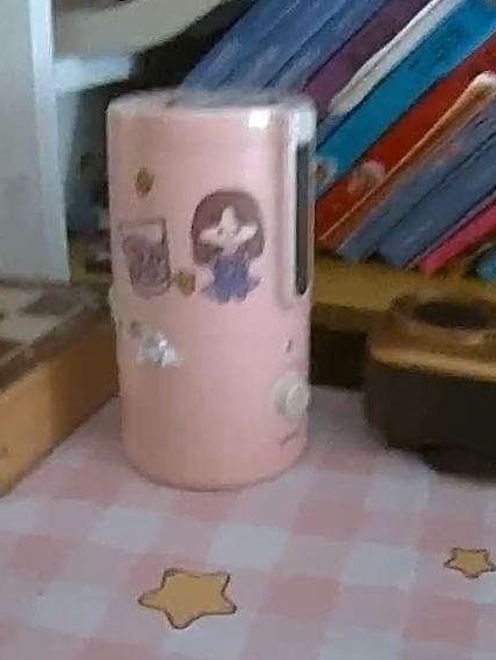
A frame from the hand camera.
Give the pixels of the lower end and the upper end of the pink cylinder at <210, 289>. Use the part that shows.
<209, 489> and <214, 90>
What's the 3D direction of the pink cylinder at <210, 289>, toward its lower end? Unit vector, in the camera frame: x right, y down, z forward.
x=-0.02, y=0.94, z=0.35
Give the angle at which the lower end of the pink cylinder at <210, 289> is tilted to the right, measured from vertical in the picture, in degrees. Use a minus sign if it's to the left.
-1
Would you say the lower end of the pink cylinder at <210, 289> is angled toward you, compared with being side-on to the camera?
No
